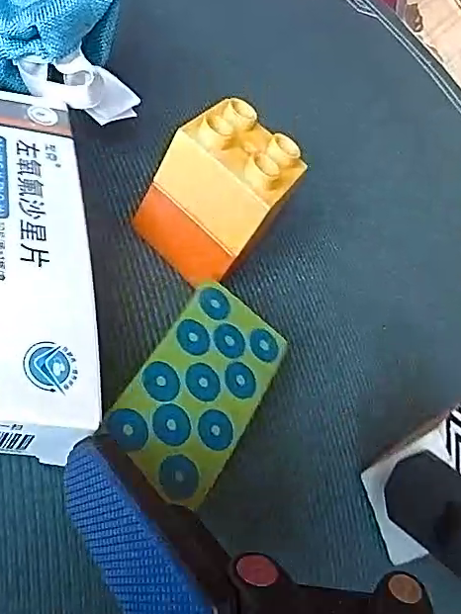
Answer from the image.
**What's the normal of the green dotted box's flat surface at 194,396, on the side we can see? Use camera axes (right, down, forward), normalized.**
x=0.51, y=-0.52, z=-0.69

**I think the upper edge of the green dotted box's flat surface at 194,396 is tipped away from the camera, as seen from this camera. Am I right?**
yes

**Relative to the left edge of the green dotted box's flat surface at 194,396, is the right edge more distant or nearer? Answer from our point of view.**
more distant

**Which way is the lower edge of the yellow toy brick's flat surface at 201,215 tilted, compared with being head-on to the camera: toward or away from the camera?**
away

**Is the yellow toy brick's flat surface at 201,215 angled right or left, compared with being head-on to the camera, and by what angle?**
left by 29°

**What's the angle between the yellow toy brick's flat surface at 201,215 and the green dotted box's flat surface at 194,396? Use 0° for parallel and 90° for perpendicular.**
86°

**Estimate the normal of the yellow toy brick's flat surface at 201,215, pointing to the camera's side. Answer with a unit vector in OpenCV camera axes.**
x=-0.43, y=0.48, z=-0.77

